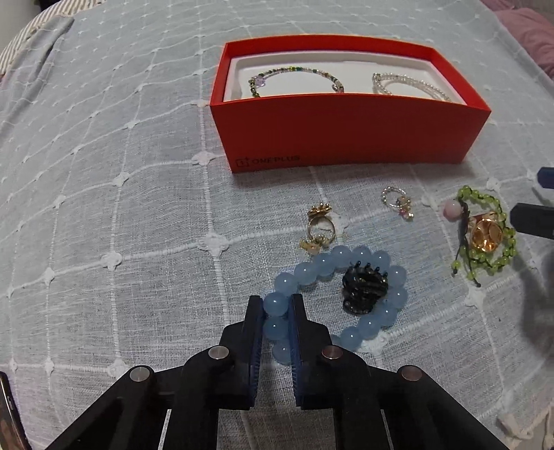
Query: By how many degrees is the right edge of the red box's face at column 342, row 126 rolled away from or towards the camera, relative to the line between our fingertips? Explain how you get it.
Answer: Normal (right, down, forward): (0.05, 0.89, -0.46)
Line between the fingertips: (1.00, 0.01, 0.01)
Result: Away by 3°
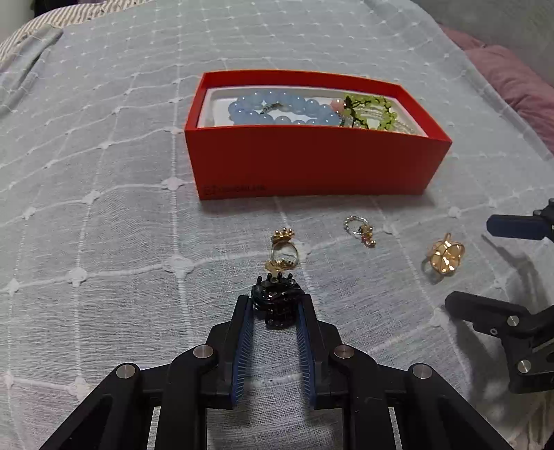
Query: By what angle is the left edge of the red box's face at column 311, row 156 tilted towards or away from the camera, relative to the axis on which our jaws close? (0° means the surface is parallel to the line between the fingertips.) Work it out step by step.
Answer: Normal (right, down, forward): (0.10, 0.81, -0.58)
Line between the fingertips: (1.00, 0.01, 0.01)
Result: Towards by 6°
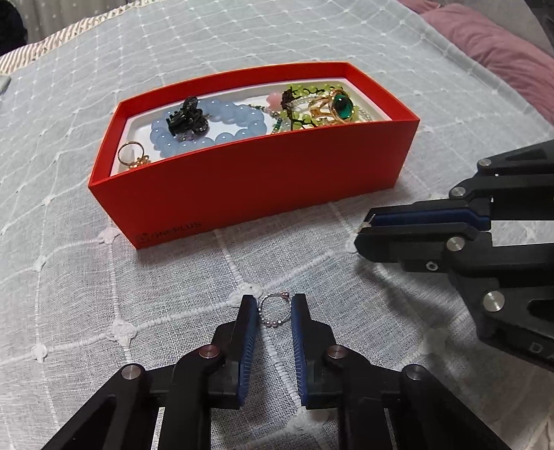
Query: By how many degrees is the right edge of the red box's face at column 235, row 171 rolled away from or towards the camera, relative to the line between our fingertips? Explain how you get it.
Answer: Normal (right, down, forward): (0.27, 0.78, -0.56)
Line between the fingertips: (1.00, 0.01, 0.01)
Result: Away by 16°
